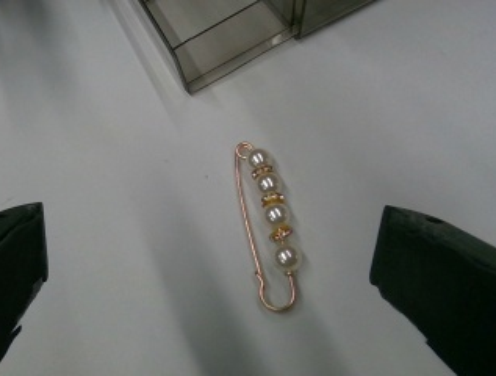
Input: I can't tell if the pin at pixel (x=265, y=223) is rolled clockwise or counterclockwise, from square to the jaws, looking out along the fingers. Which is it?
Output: counterclockwise
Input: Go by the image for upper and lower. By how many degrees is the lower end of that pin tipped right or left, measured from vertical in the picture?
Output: 13° right
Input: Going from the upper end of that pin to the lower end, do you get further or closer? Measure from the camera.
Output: closer
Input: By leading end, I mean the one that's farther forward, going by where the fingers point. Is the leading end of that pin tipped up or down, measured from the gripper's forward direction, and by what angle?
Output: 50° up
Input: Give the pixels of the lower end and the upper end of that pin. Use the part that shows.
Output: (x=285, y=310) and (x=246, y=141)
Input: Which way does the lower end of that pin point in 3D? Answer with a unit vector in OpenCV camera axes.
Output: (0.20, 0.91, -0.36)
